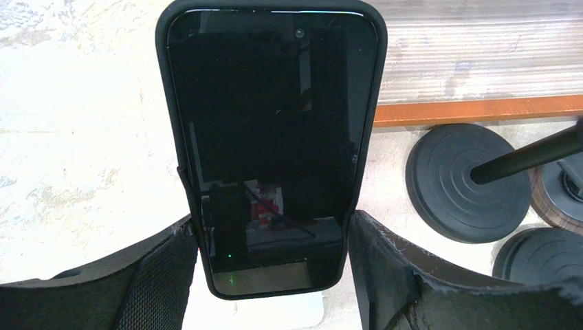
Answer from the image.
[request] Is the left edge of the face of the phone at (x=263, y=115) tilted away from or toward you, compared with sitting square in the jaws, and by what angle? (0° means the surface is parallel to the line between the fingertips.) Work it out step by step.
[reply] Normal (right, down, forward): [0.12, 0.60, -0.79]
Line between the fingertips: [1.00, 0.01, -0.01]
Result: 7 deg toward
